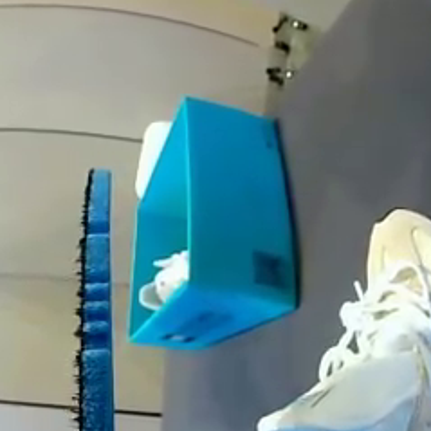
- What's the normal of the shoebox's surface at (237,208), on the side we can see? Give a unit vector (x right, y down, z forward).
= (0.39, -0.47, -0.79)
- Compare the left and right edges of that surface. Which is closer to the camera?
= the left edge
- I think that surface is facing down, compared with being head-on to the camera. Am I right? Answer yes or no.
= no
